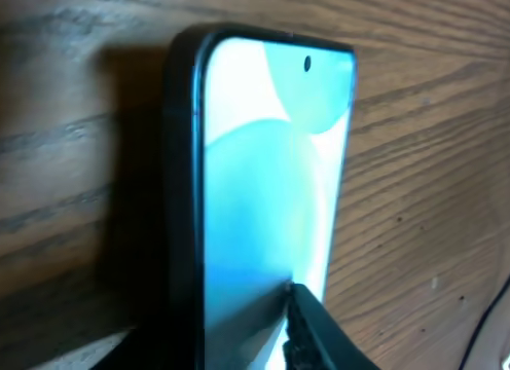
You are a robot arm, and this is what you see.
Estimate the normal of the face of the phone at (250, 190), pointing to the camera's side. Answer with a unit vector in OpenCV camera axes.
x=0.73, y=0.20, z=-0.66

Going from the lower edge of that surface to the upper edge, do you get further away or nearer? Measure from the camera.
Nearer

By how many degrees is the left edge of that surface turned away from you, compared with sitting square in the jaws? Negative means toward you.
-42

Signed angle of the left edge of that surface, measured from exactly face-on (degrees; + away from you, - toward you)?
-47

